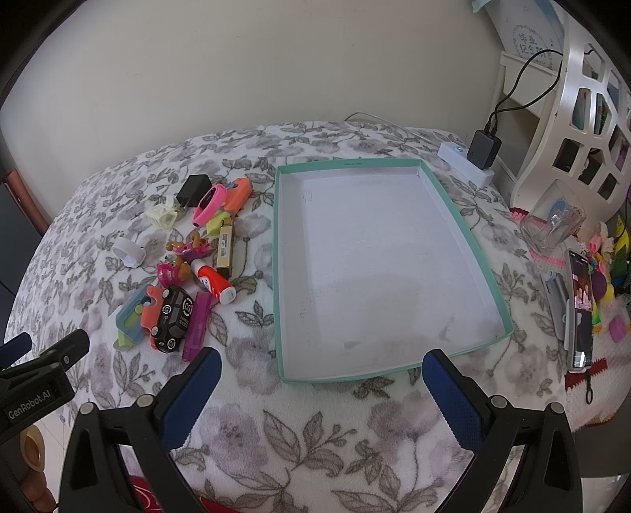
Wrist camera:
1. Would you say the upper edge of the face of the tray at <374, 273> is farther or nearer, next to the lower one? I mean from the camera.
farther
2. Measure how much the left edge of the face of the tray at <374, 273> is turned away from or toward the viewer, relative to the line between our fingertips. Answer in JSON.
{"direction": "away", "degrees": 3}
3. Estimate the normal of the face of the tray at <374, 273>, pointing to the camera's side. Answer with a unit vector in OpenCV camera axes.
(-0.06, -0.59, -0.80)
